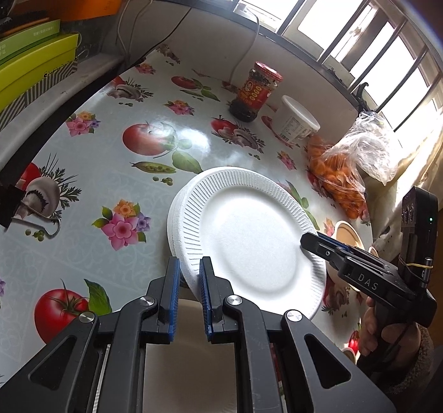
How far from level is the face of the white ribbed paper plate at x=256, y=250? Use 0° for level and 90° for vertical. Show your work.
Normal (right, down, forward): x=0.46, y=-0.46, z=-0.76
Up: x=0.46, y=-0.47, z=-0.76
Result: 1°
